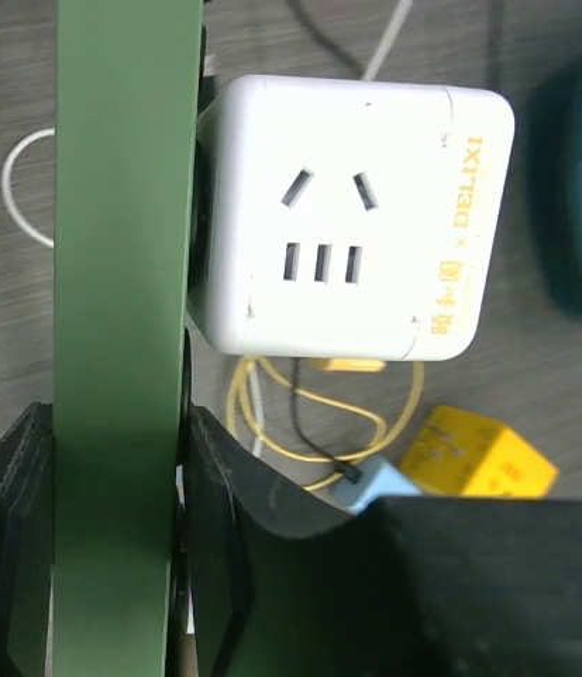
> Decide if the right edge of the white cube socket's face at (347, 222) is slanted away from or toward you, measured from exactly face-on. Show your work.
Normal (right, down, forward): [0.27, 0.21, -0.94]
Result: Away.
